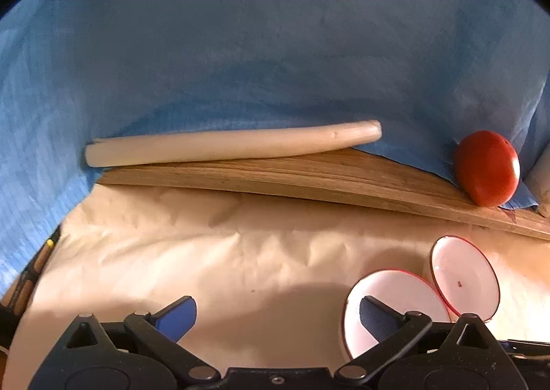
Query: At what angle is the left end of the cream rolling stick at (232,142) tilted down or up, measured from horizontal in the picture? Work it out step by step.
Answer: Ends: left (86,164); right (381,142)
Result: down by 4°
